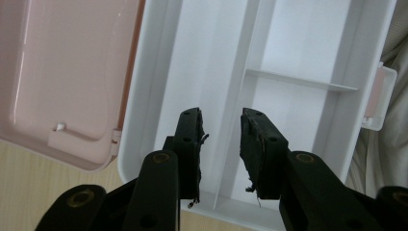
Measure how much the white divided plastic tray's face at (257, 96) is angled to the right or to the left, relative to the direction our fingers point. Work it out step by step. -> Normal (right, down, forward): x=-0.14, y=0.06, z=-0.99
Fingers: x=0.00, y=-0.32, z=0.95
Result: 8° to the left
